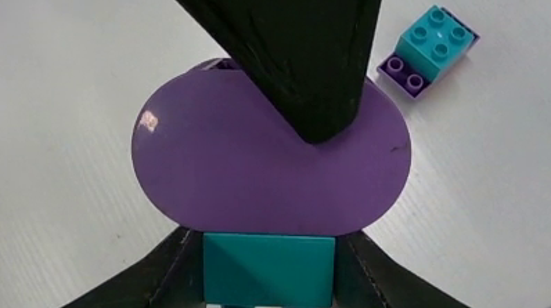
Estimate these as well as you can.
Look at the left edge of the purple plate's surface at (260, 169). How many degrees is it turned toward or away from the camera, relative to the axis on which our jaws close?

1° away from the camera

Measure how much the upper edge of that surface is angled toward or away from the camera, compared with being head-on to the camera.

16° toward the camera

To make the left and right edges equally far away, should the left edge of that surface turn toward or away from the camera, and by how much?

turn it 3° toward the camera

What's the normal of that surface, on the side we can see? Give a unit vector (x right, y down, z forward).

[-0.02, 0.25, -0.97]

